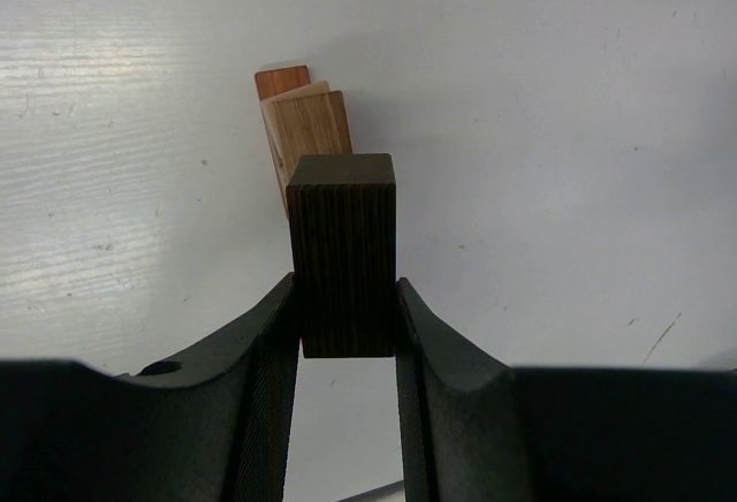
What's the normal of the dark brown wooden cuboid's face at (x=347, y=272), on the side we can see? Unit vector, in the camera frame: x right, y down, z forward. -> (0.06, 0.45, -0.89)
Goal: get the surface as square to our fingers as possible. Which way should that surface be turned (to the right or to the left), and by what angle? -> Turn it left by 4°.
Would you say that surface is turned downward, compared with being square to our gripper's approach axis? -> No.
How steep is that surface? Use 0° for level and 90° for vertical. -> 16°.
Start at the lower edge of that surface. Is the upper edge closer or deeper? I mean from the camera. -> Closer.
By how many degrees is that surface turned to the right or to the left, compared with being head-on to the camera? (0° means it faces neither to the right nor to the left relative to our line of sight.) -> Right by 1°.
